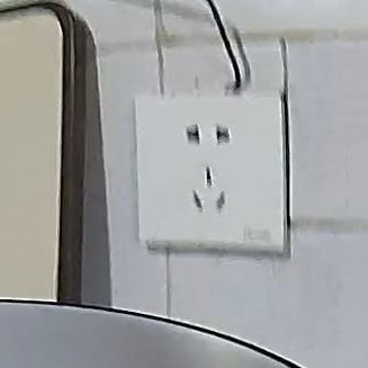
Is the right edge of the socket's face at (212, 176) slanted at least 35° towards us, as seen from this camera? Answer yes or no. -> No
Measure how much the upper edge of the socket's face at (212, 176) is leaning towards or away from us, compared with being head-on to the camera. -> Away from us by 6°
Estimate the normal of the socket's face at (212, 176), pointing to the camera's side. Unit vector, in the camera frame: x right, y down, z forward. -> x=-0.33, y=-0.09, z=-0.94
